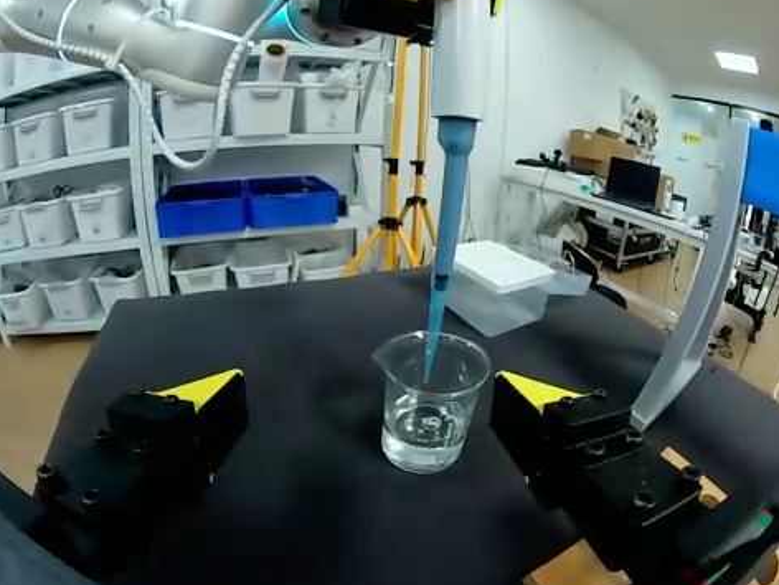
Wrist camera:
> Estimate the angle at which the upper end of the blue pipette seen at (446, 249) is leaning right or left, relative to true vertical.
Right by 2°.
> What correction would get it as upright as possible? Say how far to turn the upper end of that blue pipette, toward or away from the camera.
Turn it away from the camera by 3°.
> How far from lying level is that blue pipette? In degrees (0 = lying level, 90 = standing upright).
86°.
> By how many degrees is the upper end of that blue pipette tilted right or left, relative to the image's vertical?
Right by 8°.
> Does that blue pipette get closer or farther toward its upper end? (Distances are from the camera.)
Closer.
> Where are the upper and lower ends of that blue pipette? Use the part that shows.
(459, 117) and (424, 380)
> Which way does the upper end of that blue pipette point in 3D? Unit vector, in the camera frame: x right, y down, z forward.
(0.07, -0.88, -0.47)
